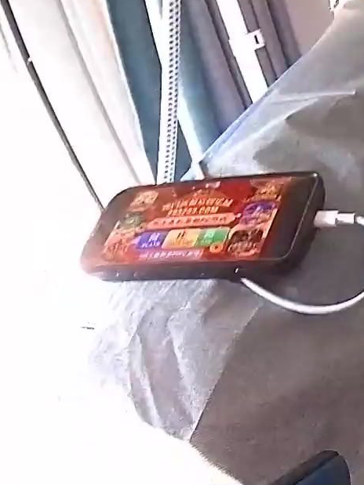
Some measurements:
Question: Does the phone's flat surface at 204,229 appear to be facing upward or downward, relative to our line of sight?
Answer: up

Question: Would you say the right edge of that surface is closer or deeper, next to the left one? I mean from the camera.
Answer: closer

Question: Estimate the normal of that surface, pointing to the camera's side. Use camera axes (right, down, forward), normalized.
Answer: (-0.40, -0.71, -0.58)

